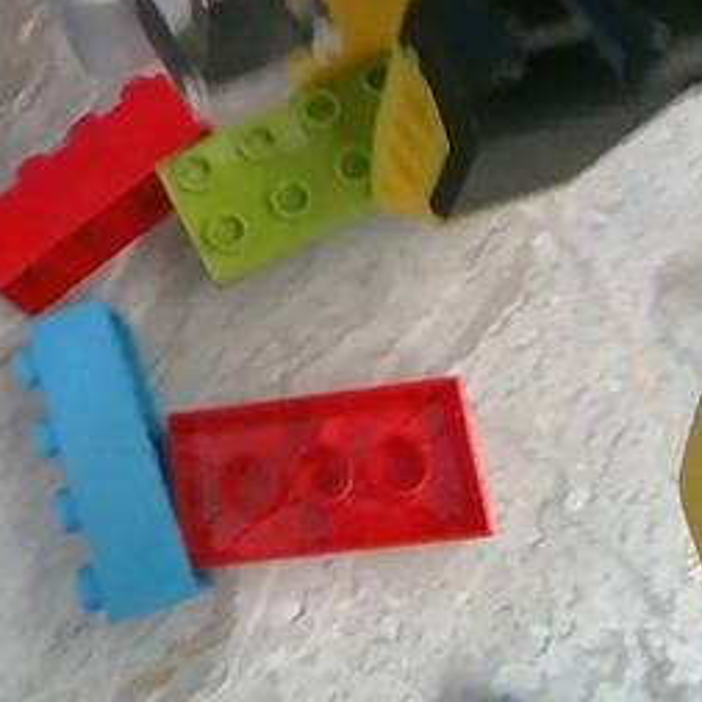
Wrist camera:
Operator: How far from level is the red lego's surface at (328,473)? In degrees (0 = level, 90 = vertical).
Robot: 2 deg
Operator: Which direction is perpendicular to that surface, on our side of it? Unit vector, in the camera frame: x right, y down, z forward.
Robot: [0.01, -0.14, -0.99]
